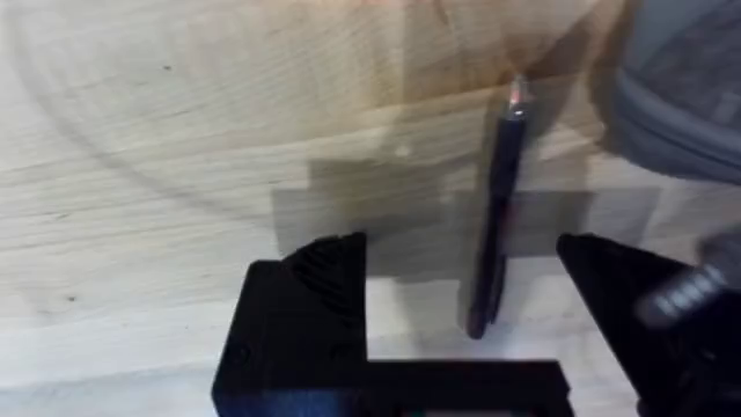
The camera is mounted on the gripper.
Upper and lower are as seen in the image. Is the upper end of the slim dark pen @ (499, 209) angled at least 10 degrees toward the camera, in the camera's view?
Yep
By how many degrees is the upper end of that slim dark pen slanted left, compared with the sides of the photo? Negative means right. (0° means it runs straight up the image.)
-8
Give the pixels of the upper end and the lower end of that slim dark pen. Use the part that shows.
(519, 75) and (480, 340)
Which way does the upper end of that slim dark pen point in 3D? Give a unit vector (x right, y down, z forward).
(-0.04, -0.84, -0.53)
